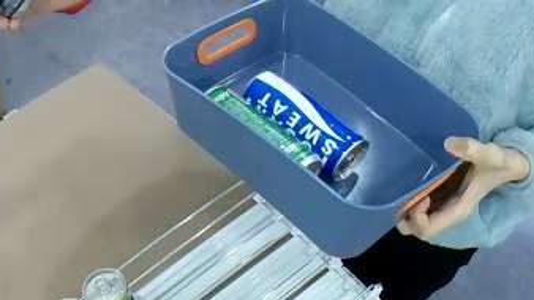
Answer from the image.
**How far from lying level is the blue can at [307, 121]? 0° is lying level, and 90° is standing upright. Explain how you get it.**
Ends: right [360, 164]; left [252, 79]
Axis, left to right (right, down, forward): [0.69, 0.59, -0.42]
Up: [0.07, -0.66, -0.75]
Result: 1°

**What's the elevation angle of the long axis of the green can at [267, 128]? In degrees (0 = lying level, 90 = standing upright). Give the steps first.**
Ends: right [322, 169]; left [210, 88]
Axis, left to right (right, down, forward): [0.75, 0.58, -0.33]
Up: [0.07, -0.66, -0.75]
Result: 4°

